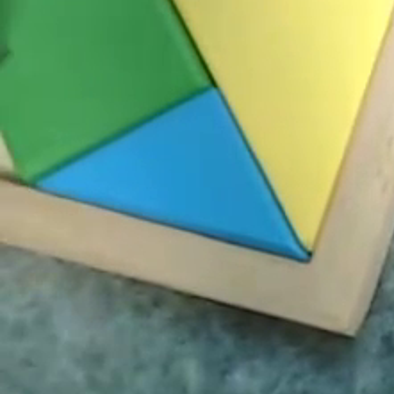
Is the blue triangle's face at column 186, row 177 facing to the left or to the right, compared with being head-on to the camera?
left
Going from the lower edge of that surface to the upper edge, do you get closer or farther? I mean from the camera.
farther
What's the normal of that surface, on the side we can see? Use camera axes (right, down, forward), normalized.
x=-0.41, y=-0.27, z=-0.87
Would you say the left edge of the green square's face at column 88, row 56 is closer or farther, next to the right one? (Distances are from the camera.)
farther
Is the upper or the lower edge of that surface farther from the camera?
upper
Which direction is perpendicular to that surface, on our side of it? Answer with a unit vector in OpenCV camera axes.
x=-0.41, y=-0.26, z=-0.88
